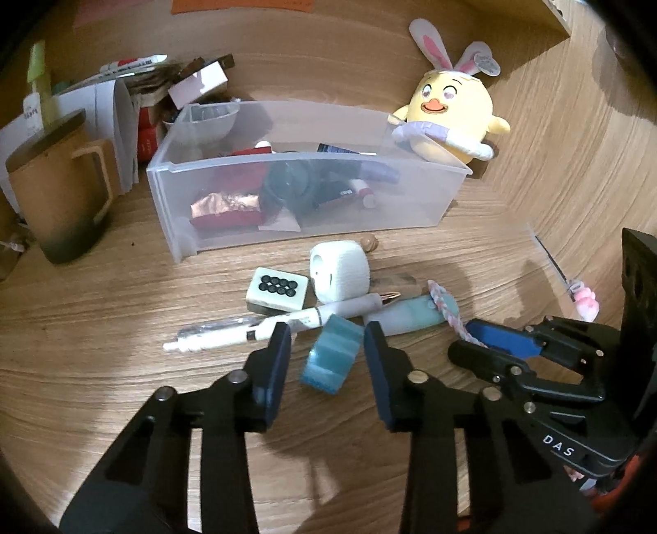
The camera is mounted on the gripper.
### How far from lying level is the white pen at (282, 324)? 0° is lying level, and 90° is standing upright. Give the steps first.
Ends: right (400, 293); left (163, 347)
Axis, left to right (right, down, forward): x=0.95, y=-0.20, z=0.25
Up: x=0.17, y=-0.66, z=-0.74
Result: 6°.

